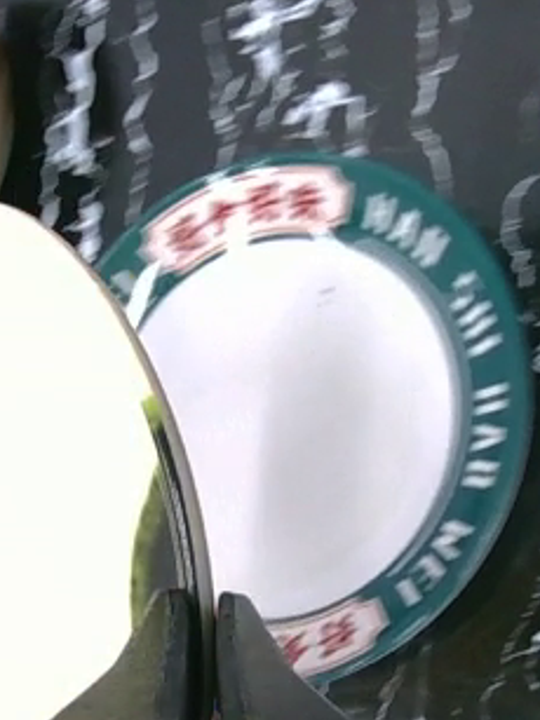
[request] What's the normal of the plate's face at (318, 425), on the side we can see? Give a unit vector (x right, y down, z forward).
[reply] (-0.46, -0.26, -0.85)
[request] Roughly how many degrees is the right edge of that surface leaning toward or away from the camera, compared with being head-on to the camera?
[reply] 25 deg toward
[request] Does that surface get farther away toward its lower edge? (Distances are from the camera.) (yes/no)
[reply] no
